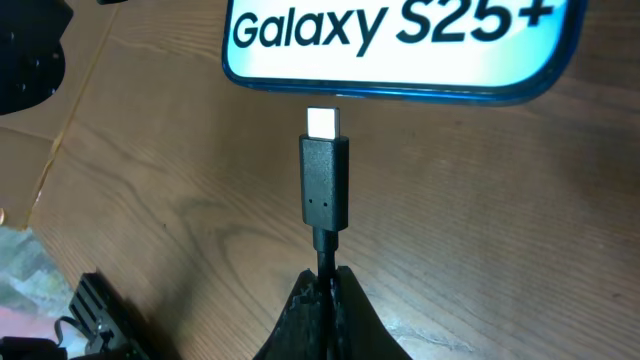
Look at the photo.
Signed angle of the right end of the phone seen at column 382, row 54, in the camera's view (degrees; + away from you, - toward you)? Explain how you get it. Ends: right column 571, row 62; left column 221, row 48
Axis, left to right (right, down, forward): (0.83, 0.24, -0.51)
Result: -30
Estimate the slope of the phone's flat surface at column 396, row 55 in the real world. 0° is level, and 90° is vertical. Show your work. Normal (right, down, forward): (-0.53, 0.04, -0.85)
Up: (-0.52, -0.23, -0.82)
Result: 16 degrees
